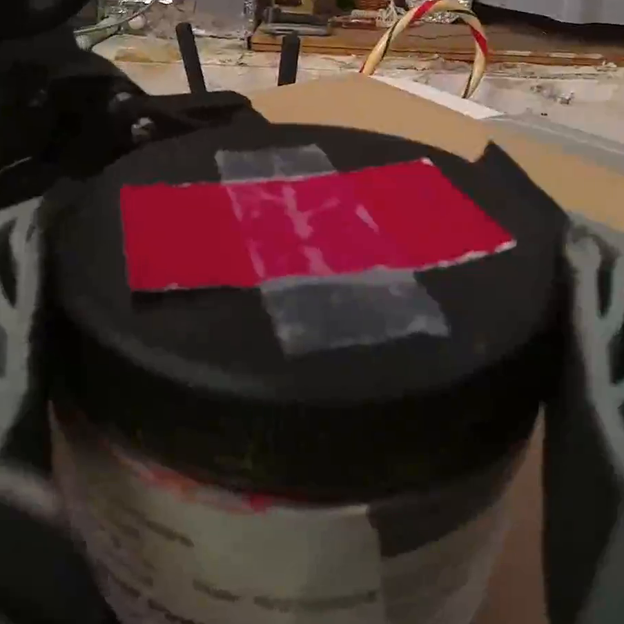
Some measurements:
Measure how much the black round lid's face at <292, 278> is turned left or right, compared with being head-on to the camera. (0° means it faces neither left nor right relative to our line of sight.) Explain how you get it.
Normal (right, down, forward): [0.04, -0.73, -0.68]
Result: 2 degrees right
